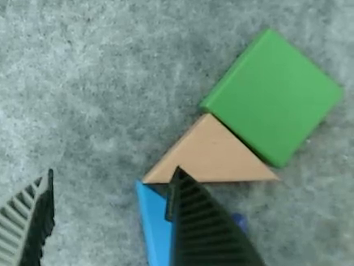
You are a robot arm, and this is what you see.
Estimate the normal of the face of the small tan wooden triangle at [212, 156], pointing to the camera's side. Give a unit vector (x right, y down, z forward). (0.17, 0.09, -0.98)
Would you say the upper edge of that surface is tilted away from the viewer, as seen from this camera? nope
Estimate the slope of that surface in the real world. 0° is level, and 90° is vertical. 4°
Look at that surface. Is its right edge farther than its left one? yep
